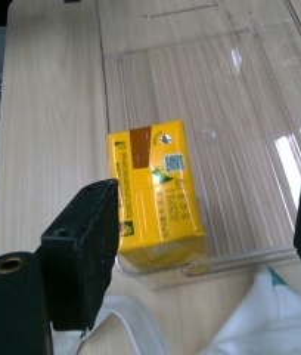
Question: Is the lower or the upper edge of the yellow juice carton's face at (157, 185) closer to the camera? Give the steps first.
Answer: Normal (right, down, forward): (-0.17, -0.42, -0.89)
Result: Lower.

